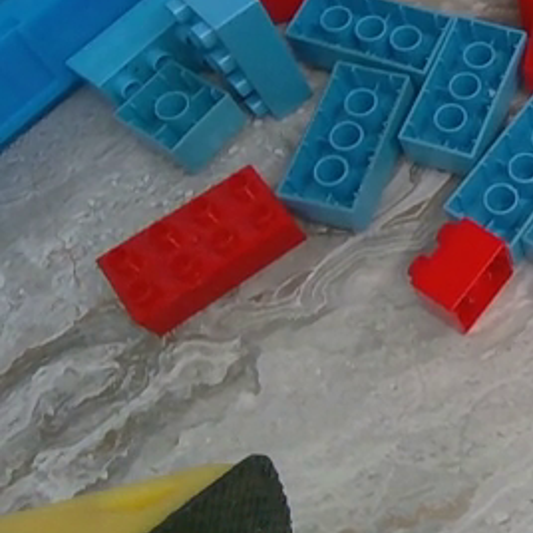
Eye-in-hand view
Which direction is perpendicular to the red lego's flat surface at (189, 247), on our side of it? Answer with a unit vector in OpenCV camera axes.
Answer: (-0.31, -0.30, -0.90)
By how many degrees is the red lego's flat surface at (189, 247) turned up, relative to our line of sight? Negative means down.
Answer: 20
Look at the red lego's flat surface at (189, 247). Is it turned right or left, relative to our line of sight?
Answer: Left
